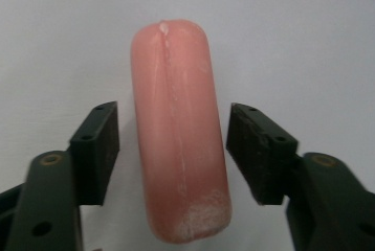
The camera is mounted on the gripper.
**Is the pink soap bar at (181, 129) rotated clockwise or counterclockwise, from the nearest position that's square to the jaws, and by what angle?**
Counterclockwise by 9 degrees

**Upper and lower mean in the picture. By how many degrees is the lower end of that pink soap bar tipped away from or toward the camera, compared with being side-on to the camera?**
Toward by 6 degrees

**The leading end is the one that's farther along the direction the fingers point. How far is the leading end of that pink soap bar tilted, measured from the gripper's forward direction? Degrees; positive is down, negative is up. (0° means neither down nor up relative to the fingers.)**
-66

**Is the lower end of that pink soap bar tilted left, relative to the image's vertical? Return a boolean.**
False

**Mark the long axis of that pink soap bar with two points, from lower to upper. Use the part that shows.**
(197, 241) and (164, 21)

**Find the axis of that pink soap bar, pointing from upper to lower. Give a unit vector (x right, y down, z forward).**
x=0.15, y=0.98, z=-0.10

